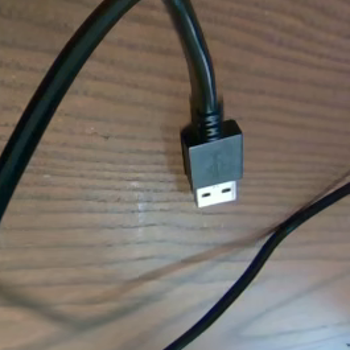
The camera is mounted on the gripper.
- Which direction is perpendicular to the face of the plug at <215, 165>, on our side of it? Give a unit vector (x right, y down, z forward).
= x=0.46, y=0.68, z=-0.57
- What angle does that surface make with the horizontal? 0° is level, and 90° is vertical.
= 18°
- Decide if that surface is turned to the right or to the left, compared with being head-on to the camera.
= right
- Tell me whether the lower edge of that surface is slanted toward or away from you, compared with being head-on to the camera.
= away
